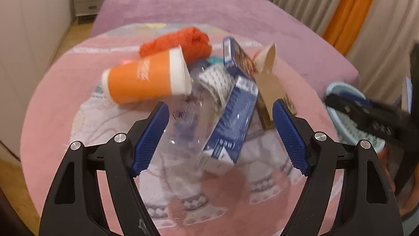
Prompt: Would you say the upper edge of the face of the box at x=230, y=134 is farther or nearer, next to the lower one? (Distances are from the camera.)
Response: farther

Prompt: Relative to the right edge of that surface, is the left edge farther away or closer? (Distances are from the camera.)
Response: closer

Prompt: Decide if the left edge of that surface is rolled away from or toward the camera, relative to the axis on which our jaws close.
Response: toward

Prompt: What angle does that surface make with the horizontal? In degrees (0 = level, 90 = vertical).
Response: 1°

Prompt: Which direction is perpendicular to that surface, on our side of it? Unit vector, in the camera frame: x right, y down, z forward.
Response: (0.19, -0.50, -0.84)

